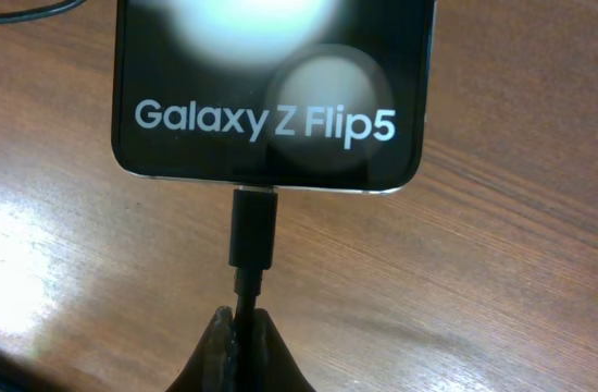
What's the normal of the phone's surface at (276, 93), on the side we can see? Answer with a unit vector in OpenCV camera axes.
(0.03, 0.07, -1.00)
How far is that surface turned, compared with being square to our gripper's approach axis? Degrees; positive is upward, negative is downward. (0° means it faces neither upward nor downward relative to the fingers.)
20
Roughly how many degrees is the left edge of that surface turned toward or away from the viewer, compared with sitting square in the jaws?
6 deg away from the viewer.
